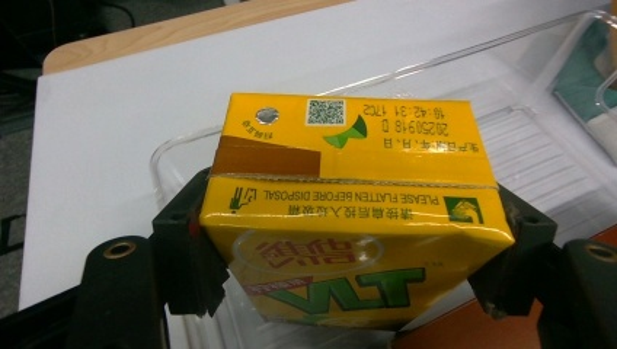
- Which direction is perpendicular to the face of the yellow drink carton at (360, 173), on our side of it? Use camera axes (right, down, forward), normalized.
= [-0.02, -0.50, -0.87]
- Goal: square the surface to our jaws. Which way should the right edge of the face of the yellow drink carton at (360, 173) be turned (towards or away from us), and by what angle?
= Turn it away from us by 1 degree.
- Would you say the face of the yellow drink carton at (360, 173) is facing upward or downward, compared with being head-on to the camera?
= Upward.
